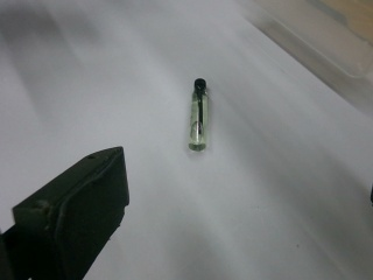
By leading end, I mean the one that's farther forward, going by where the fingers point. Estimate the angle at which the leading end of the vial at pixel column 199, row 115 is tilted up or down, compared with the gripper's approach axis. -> 39 degrees up.
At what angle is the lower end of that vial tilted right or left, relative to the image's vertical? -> 3 degrees left.
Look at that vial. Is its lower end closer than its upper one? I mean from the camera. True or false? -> True.
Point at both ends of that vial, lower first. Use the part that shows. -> column 197, row 151 and column 201, row 78
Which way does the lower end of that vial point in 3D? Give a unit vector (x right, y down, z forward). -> x=-0.07, y=0.84, z=-0.53
